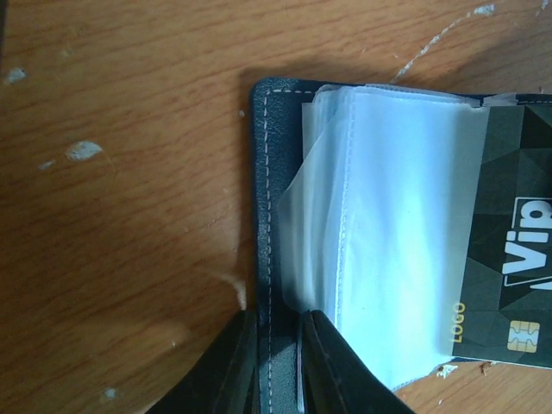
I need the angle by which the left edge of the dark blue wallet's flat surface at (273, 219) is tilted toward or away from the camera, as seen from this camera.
10° toward
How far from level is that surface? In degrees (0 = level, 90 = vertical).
15°
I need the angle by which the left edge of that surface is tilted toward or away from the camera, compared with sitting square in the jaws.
11° toward
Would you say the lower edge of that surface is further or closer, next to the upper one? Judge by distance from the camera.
Further
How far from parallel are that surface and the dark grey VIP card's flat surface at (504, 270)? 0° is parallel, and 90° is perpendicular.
28°
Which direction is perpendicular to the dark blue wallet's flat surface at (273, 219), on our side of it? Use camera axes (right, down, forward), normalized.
[0.18, 0.19, -0.97]
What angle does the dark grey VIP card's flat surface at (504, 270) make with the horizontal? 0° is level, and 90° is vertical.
43°
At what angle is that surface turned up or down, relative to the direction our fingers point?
13° up
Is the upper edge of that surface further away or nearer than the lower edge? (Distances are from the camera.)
Nearer
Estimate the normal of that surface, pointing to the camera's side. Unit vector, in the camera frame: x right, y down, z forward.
[-0.30, 0.20, -0.93]
